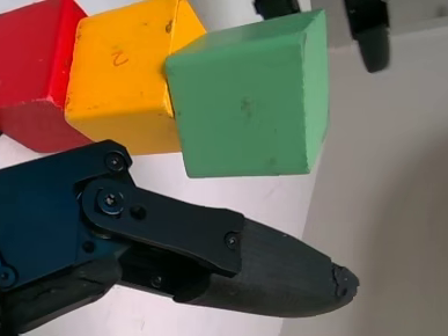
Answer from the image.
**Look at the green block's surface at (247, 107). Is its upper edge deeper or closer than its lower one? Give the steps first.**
Normal (right, down, forward): (-0.25, 0.52, -0.82)
Result: closer

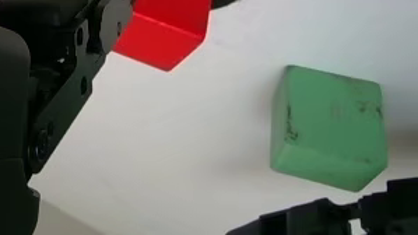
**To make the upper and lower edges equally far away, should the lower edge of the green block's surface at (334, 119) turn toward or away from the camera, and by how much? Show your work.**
Normal (right, down, forward): (0.13, -0.35, -0.93)
Result: turn it away from the camera by 23°

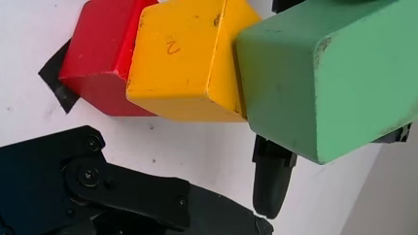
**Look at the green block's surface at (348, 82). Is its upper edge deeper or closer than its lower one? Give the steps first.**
Normal (right, down, forward): (0.53, 0.28, -0.80)
Result: closer

